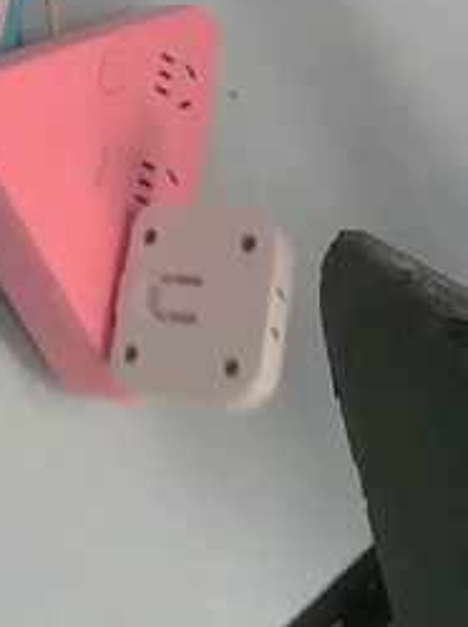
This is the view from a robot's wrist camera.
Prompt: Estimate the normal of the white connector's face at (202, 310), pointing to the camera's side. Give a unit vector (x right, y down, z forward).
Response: [-0.39, -0.13, -0.91]

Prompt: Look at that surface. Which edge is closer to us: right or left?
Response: The right edge.

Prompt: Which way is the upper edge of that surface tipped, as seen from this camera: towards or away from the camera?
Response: Away from the camera.

